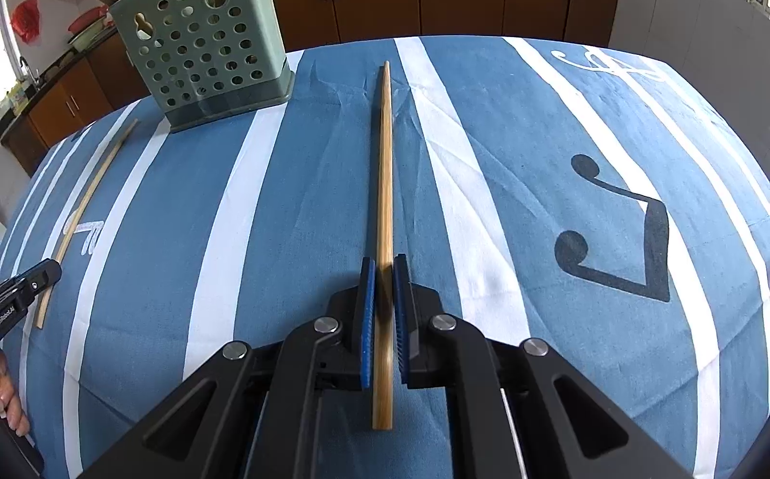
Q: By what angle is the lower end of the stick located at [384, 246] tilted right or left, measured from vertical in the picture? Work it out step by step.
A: Ends: lower [383, 429]; upper [386, 61]
Result: Left by 1°
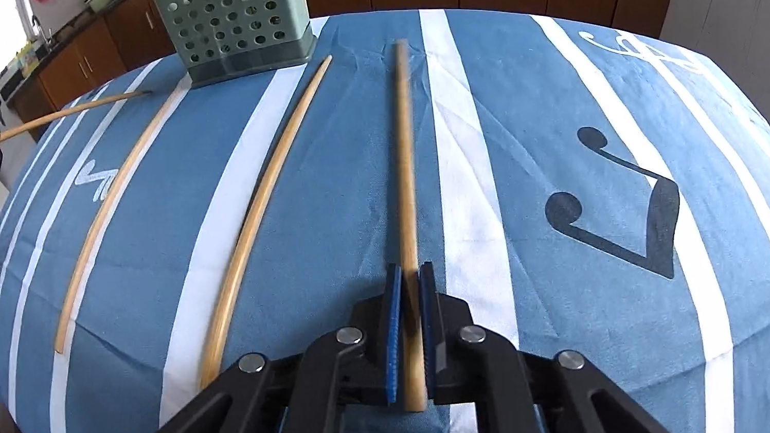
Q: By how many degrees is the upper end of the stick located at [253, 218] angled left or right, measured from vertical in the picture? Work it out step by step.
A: Ends: upper [330, 55]; lower [206, 390]
Result: Right by 20°
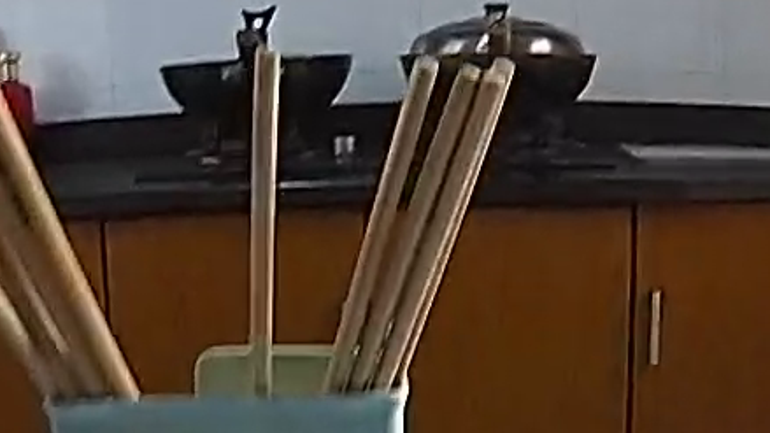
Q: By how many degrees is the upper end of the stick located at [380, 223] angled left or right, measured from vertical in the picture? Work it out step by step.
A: Ends: upper [429, 56]; lower [332, 391]
Result: Right by 16°
